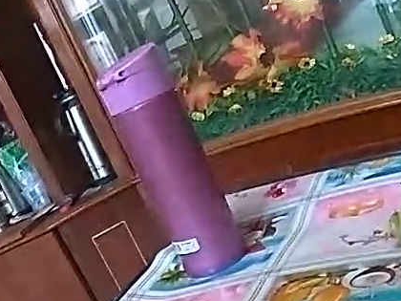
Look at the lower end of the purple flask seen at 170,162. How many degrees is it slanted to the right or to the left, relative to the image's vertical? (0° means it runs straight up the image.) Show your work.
Ends: lower 220,270; upper 121,55
Result: 25 deg to the right.

